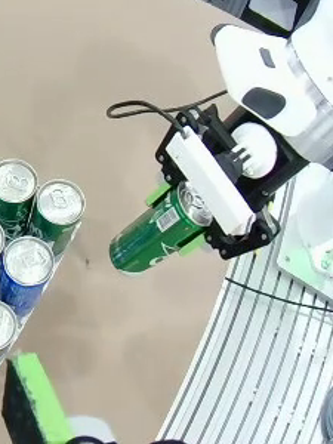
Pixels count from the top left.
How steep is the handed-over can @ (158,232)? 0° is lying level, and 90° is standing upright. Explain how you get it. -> Ends: left (113,265); right (202,199)
Axis, right to left (right, down, forward): x=-0.59, y=0.43, z=0.68
Up: x=0.35, y=-0.38, z=-0.85
Result: 72 degrees
